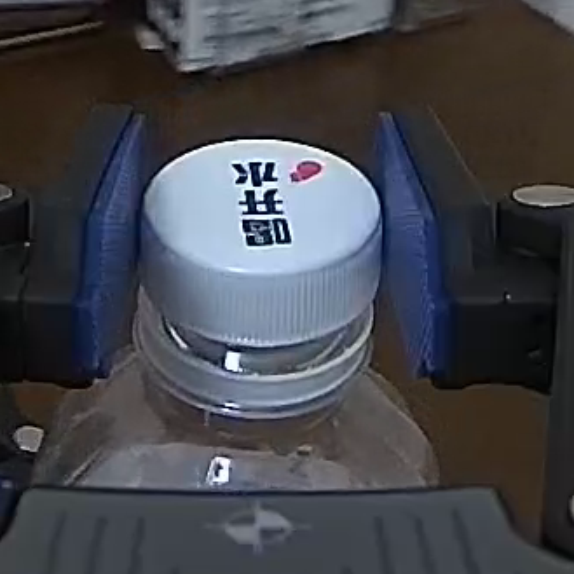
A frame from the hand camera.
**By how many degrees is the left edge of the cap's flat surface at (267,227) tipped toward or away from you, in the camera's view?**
Away from me by 1 deg

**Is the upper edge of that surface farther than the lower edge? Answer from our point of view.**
Yes

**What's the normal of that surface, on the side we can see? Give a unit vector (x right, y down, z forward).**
(0.00, -0.53, -0.85)

